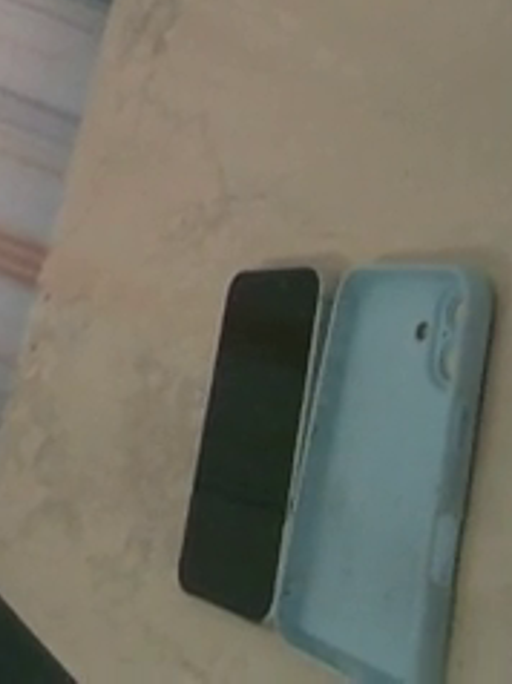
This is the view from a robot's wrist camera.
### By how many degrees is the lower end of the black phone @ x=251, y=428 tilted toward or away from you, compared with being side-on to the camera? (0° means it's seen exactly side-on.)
Toward by 5 degrees.

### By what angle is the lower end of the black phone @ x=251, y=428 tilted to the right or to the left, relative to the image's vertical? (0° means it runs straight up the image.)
Left by 10 degrees.

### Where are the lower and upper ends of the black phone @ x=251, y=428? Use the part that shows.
x=219, y=607 and x=281, y=260

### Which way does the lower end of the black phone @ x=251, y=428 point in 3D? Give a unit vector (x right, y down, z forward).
[-0.22, 0.96, -0.15]

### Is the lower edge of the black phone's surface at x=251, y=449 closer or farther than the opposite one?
Closer.

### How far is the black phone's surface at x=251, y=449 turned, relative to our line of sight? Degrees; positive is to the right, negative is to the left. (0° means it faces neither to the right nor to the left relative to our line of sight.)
-56

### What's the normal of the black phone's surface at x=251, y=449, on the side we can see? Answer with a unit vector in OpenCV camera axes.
[-0.81, -0.27, -0.53]

